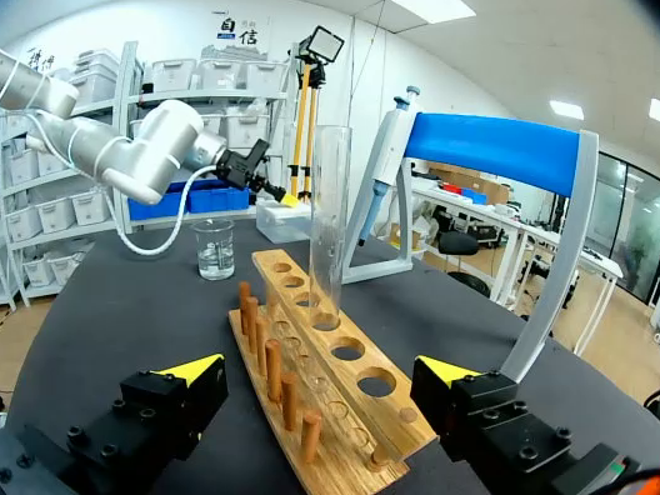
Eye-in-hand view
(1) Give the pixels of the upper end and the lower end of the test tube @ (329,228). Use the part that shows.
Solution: (330,126) and (327,330)
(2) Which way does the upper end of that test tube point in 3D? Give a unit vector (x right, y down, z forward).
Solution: x=0.02, y=-0.94, z=-0.34
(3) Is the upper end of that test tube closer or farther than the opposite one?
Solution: Closer
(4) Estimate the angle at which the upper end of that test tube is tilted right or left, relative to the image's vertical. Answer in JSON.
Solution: {"direction": "right", "degrees": 1}
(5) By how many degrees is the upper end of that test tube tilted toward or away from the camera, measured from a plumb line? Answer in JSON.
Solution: {"direction": "away", "degrees": 1}
